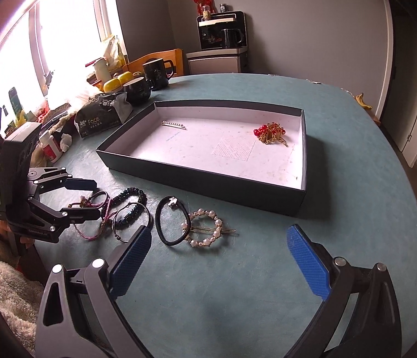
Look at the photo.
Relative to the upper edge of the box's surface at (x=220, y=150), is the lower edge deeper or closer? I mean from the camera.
closer
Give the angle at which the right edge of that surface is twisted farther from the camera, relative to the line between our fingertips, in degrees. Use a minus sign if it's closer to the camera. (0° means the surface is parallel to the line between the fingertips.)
-7
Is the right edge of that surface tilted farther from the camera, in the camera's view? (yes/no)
no
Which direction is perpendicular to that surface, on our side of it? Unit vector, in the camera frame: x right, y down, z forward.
[-0.16, -0.67, -0.73]
